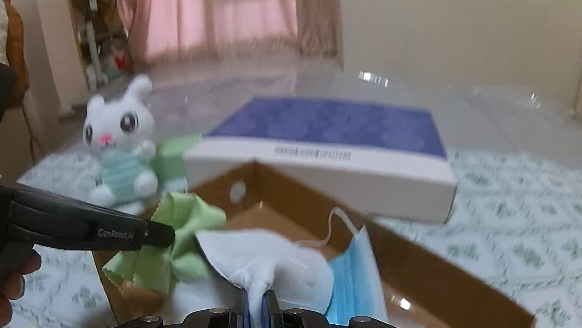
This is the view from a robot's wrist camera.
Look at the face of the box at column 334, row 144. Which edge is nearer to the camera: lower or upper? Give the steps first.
Normal (right, down, forward): [-0.06, -0.88, -0.47]
Result: The lower edge.
